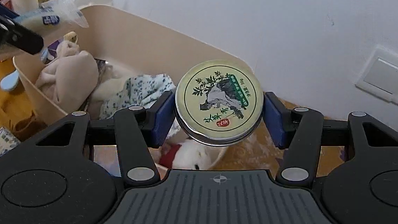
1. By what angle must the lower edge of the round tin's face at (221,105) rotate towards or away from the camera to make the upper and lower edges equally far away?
Turn it 20° away from the camera
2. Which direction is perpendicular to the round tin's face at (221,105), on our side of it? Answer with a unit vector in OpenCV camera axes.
[-0.08, -0.31, -0.95]
